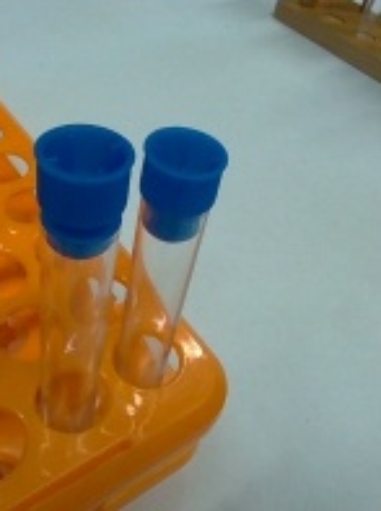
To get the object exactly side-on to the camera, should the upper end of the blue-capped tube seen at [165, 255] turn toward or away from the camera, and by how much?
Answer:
Turn it away from the camera by 48°.
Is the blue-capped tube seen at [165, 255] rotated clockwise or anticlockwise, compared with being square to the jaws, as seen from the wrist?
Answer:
Clockwise.
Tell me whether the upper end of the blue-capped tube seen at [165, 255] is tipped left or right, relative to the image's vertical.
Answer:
Right.
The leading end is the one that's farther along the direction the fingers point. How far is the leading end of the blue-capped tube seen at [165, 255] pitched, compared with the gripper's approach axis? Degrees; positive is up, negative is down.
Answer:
-68
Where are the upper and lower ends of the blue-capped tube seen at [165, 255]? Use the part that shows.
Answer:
[194, 129] and [135, 385]
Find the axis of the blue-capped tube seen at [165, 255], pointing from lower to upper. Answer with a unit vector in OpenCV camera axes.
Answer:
[0.19, -0.69, -0.69]
